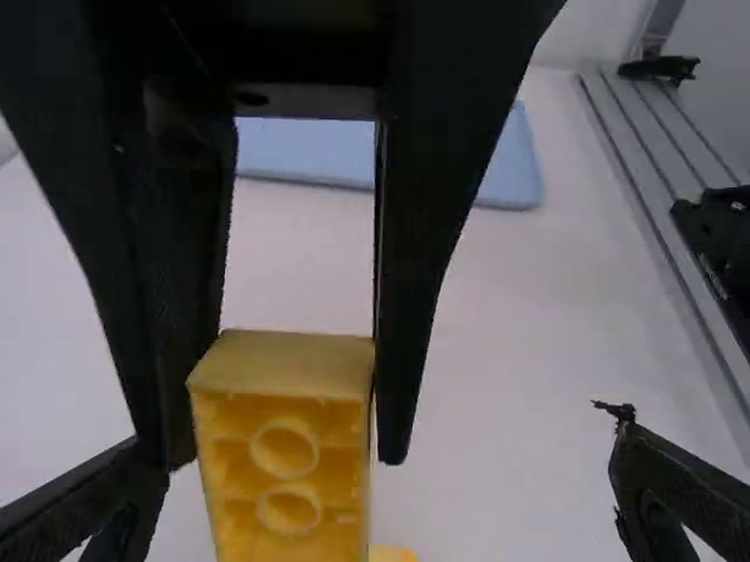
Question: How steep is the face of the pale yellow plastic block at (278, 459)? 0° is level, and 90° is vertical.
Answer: 66 degrees

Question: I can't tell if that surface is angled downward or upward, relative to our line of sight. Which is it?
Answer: Down

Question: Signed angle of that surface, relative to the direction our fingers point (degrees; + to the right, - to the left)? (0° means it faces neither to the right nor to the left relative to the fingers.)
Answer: 0

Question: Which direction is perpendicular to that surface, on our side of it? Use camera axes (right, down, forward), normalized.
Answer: x=-0.03, y=0.35, z=-0.93

